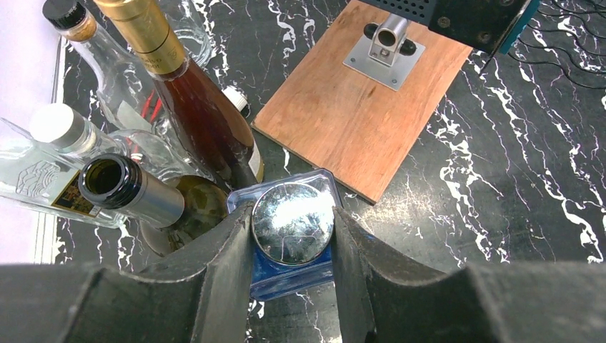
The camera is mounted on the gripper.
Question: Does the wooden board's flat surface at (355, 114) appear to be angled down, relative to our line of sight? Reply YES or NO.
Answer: NO

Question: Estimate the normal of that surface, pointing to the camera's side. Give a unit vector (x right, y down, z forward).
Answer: (-0.02, -0.33, -0.94)

